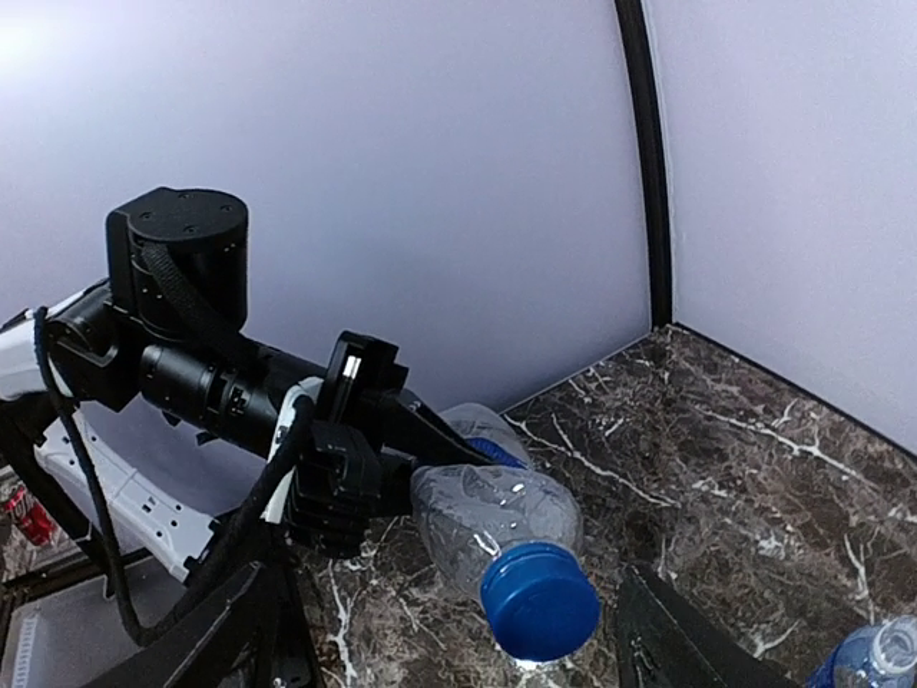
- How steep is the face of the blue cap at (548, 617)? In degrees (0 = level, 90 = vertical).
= 60°
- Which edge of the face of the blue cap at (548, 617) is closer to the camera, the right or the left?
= left
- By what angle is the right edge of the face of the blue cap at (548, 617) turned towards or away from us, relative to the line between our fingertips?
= 5° away
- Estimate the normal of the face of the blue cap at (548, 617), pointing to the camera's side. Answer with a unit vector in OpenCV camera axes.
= x=0.10, y=-0.01, z=-1.00
